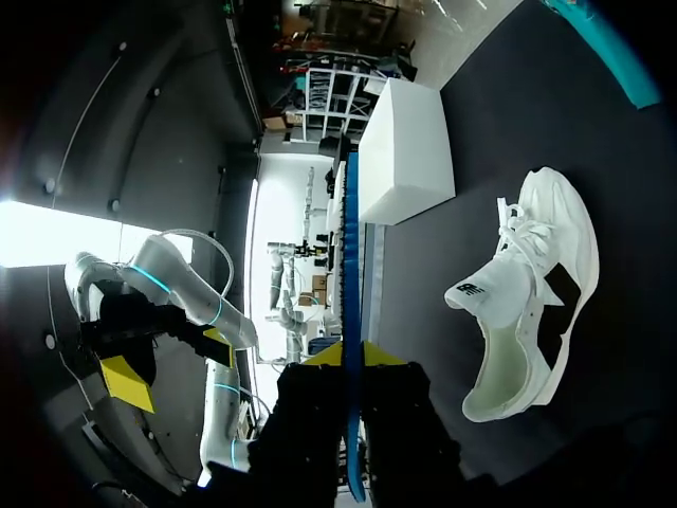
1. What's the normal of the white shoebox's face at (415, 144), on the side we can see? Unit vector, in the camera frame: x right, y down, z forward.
x=0.15, y=-0.04, z=-0.99
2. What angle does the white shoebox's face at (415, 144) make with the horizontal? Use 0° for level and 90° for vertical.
88°
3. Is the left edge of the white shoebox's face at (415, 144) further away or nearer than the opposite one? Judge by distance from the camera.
Nearer
